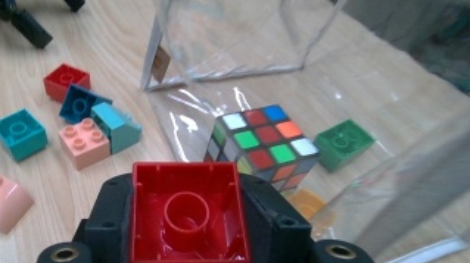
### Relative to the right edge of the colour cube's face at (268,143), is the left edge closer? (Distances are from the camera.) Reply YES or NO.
YES

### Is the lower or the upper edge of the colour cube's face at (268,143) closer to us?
the lower edge

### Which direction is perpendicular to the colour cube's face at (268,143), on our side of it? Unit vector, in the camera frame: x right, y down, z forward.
x=0.27, y=-0.69, z=-0.67

